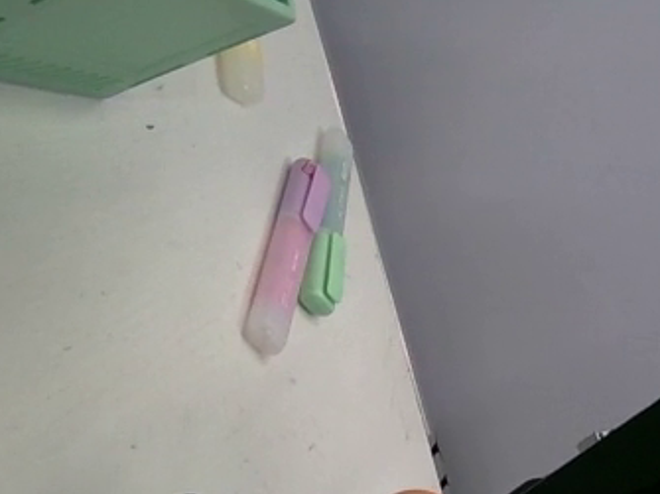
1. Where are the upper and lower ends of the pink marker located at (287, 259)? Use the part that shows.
(316, 162) and (258, 353)
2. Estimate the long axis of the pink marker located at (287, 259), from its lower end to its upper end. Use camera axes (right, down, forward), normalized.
[0.21, -0.74, 0.64]
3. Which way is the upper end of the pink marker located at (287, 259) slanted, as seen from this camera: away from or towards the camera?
Away from the camera
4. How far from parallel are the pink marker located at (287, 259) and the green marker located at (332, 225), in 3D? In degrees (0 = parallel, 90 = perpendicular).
7 degrees
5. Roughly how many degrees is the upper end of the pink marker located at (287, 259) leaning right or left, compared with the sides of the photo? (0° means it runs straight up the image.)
Right by 17 degrees
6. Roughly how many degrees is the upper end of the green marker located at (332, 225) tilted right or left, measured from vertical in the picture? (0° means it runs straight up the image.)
Right by 7 degrees
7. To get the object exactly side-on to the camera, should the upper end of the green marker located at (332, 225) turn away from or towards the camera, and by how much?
Turn it towards the camera by 41 degrees
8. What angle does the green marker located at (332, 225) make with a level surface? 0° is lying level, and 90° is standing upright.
2 degrees
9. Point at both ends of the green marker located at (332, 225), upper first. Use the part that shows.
(344, 129) and (321, 316)
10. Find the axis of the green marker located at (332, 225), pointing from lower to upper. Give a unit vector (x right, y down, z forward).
[0.10, -0.78, 0.62]
